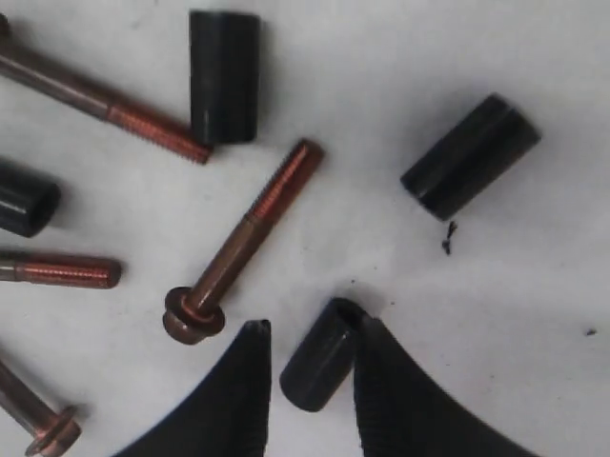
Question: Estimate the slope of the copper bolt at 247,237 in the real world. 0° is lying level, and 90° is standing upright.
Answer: 3 deg

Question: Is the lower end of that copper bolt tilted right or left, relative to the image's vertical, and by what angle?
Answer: Left by 36 deg

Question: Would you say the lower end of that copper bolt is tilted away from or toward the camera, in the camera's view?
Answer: Away from the camera

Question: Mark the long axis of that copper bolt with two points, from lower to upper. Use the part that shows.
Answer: 175,338 and 315,143

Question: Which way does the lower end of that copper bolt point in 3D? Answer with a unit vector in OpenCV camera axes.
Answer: x=-0.57, y=0.75, z=0.34

